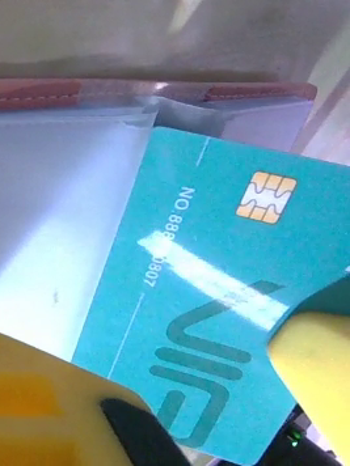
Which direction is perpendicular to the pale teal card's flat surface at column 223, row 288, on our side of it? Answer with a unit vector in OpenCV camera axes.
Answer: x=0.16, y=0.41, z=-0.90
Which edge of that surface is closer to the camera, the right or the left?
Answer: Left.
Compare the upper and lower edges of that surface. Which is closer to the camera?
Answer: Upper.
